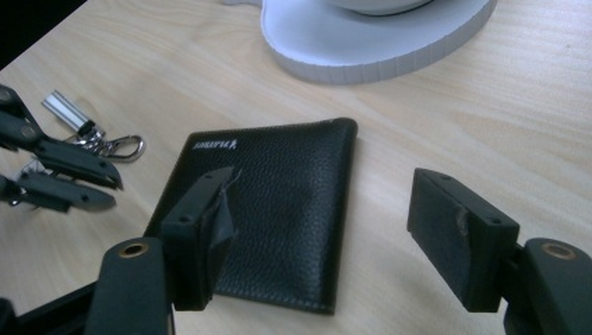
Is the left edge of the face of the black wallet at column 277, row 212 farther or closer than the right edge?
Farther.

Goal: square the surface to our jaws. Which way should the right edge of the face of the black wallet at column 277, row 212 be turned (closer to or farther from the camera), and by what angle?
Turn it 20 degrees farther from the camera.

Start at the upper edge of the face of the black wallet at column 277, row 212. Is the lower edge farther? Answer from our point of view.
No.

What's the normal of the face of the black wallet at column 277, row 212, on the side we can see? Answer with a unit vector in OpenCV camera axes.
x=-0.33, y=-0.49, z=-0.80

